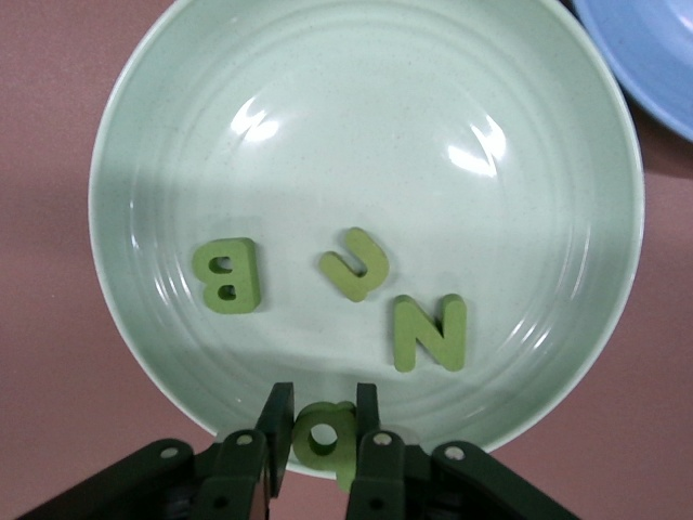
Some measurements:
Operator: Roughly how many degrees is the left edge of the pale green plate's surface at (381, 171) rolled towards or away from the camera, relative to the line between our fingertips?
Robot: 4 deg away
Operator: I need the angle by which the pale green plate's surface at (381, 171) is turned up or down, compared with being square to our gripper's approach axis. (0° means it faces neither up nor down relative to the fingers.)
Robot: 7 deg down
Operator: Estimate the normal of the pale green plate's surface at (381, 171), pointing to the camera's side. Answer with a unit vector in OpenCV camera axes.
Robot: x=-0.07, y=0.21, z=-0.98
